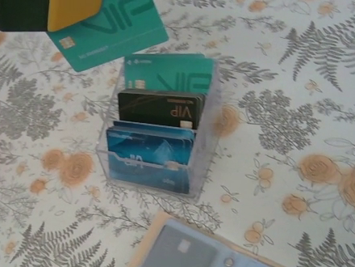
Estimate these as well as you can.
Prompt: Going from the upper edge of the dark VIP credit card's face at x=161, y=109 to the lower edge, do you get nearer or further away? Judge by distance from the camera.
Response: Further away.

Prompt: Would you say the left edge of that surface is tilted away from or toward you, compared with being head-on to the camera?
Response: Away.

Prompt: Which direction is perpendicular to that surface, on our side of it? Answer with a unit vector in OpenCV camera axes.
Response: (-0.39, 0.22, -0.89)

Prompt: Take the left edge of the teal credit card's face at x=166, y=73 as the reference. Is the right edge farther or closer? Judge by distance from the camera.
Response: Closer.

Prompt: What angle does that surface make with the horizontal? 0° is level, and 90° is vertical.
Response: 42°.

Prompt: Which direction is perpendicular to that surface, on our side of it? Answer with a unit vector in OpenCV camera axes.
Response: (-0.40, 0.16, -0.90)

